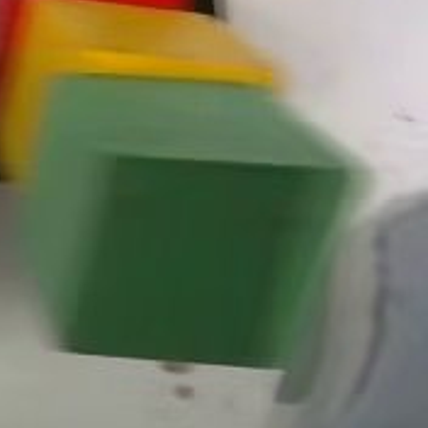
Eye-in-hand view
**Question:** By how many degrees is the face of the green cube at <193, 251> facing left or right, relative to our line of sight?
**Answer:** right by 18°

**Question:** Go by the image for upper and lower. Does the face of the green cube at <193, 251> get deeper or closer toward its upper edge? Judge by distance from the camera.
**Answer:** closer

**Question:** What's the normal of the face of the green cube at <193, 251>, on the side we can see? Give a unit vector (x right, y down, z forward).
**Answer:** [0.29, 0.44, -0.85]

